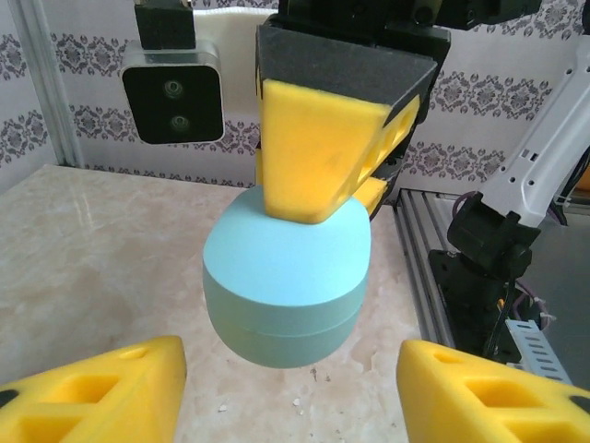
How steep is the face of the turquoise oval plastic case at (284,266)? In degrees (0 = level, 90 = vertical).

4°

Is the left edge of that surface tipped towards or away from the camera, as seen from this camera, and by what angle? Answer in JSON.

{"direction": "towards", "degrees": 3}

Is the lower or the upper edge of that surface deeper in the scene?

upper

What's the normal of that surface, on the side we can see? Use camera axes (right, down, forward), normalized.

x=0.05, y=-0.79, z=-0.61

